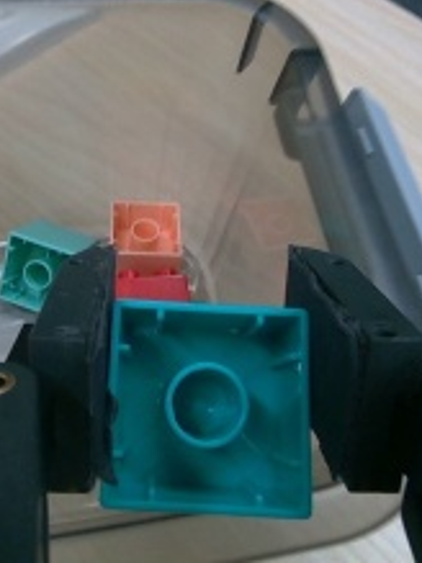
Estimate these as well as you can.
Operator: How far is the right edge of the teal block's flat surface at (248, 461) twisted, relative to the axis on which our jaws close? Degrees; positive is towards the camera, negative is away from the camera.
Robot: 1
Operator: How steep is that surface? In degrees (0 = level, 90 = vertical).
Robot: 14 deg.
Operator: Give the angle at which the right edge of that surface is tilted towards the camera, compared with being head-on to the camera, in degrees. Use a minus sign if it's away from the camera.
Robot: -9
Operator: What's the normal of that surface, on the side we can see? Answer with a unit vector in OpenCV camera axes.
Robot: [0.09, -0.21, -0.97]
